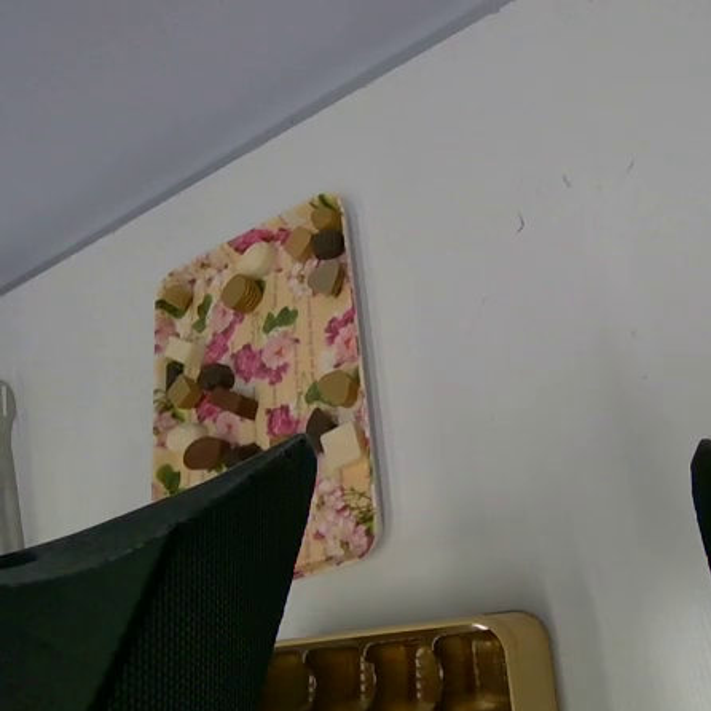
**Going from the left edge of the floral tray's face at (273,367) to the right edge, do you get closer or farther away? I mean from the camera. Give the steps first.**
Normal (right, down, forward): [-0.59, -0.29, -0.75]
Result: closer

